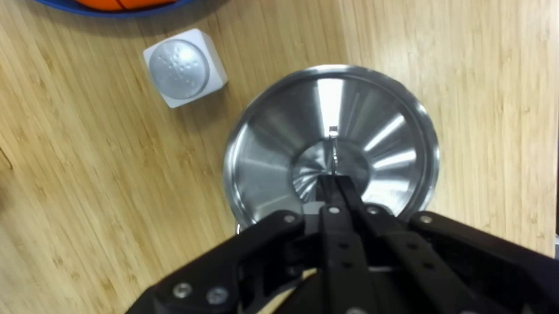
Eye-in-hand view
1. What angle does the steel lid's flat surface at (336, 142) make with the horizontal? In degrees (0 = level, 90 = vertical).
4°
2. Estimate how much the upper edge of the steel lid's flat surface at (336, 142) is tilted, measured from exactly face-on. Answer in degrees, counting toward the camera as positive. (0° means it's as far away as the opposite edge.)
13
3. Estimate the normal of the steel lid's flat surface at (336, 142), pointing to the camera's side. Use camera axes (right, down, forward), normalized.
[-0.02, 0.27, -0.96]
